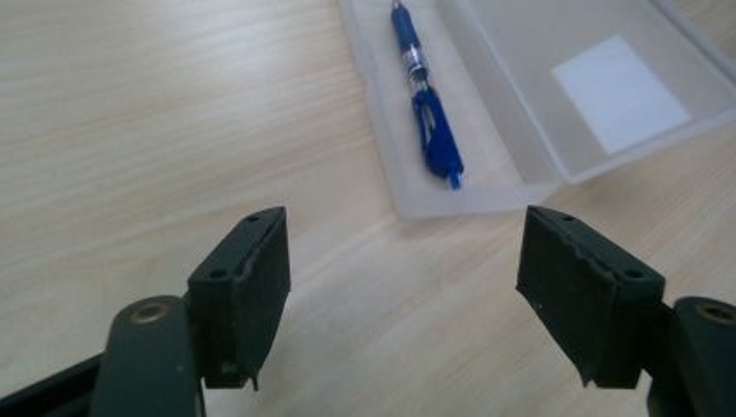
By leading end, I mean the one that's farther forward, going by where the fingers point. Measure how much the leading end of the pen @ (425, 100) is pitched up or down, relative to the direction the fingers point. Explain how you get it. Ends: upper (394, 1); lower (452, 190)
Axis, lower to upper (right, down, forward): [-0.14, -0.85, 0.51]
Fingers: [0.00, -0.30, 0.95]
Result: 41° up
